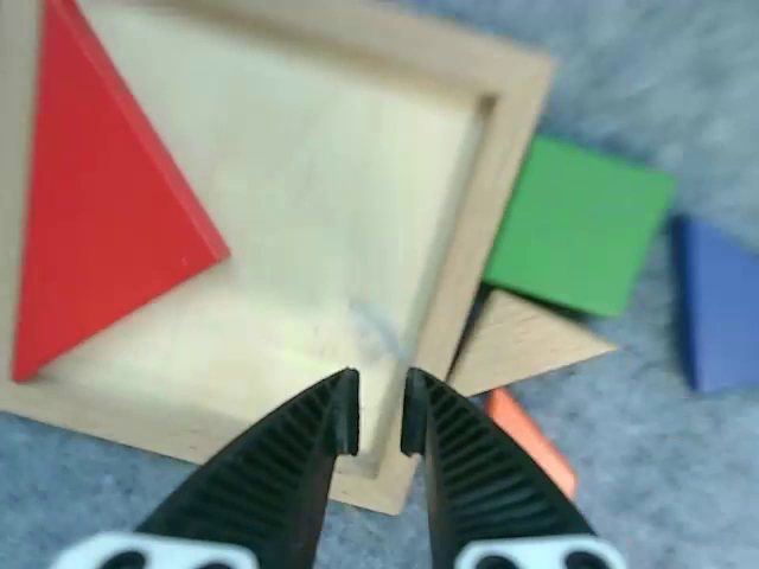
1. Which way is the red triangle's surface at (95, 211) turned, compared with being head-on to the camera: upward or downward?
down
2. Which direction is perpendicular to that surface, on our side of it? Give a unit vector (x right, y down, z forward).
[-0.06, 0.30, -0.95]
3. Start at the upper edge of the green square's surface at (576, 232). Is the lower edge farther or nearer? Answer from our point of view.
farther
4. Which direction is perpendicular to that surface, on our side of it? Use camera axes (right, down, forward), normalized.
[-0.03, 0.34, -0.94]
